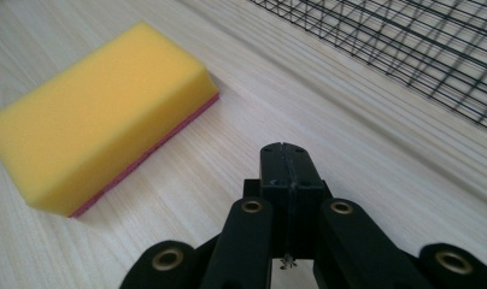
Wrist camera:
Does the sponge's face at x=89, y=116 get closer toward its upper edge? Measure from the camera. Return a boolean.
false

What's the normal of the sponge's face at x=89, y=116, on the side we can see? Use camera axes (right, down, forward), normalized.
[-0.15, -0.45, -0.88]

